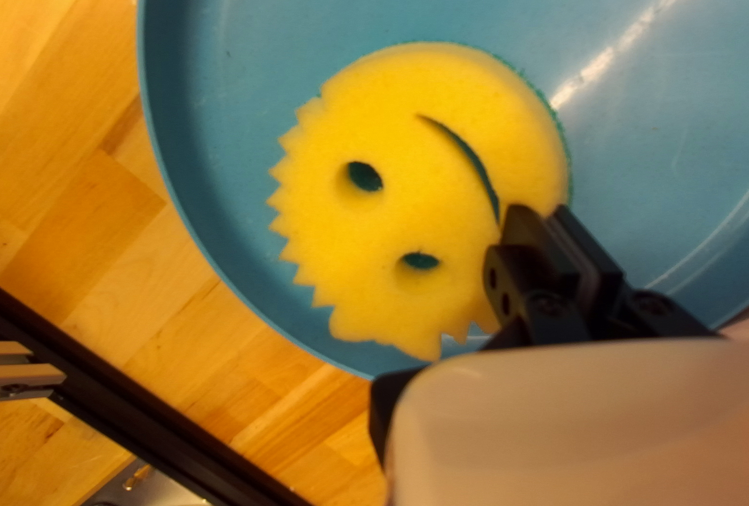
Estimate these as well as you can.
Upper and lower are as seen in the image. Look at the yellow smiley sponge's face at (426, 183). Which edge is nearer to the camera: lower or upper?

the upper edge

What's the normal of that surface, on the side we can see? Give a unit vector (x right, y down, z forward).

[-0.20, 0.40, -0.89]

